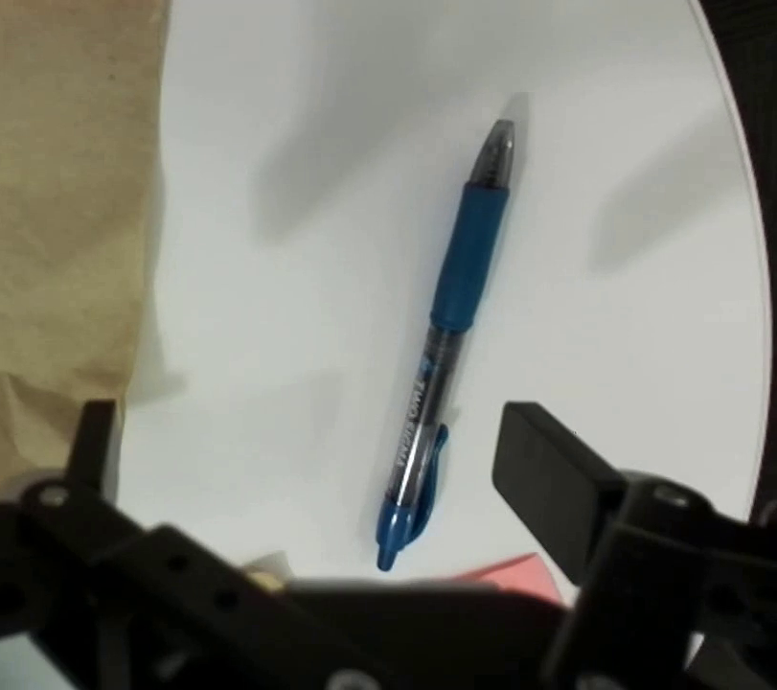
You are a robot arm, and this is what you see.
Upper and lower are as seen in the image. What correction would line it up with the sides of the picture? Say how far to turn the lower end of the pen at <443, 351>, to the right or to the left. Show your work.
Ends: lower <388, 572>; upper <501, 119>
Result: turn it to the right by 14°
